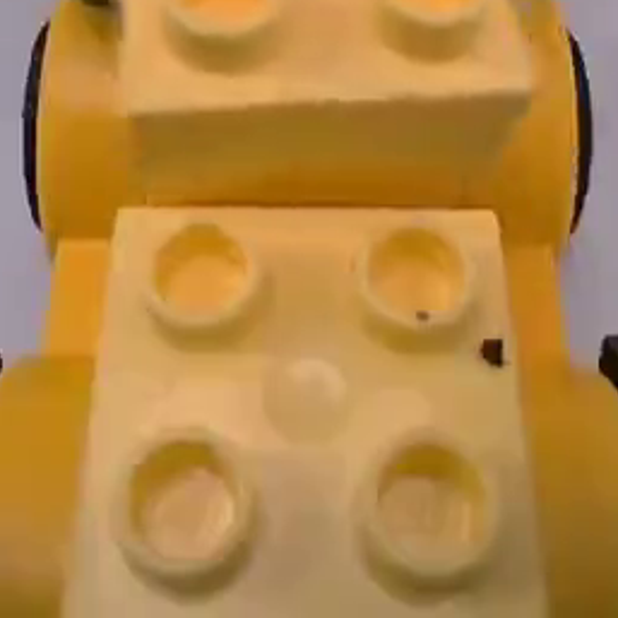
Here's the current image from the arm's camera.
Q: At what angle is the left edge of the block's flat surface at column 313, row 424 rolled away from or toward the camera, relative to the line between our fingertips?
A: 2 deg toward.
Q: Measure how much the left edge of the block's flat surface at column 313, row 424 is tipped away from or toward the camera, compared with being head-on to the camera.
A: 2 deg toward.
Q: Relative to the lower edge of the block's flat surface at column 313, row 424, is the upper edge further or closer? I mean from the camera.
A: Further.
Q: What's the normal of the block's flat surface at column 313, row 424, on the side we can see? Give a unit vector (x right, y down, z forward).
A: x=0.03, y=-0.38, z=-0.93
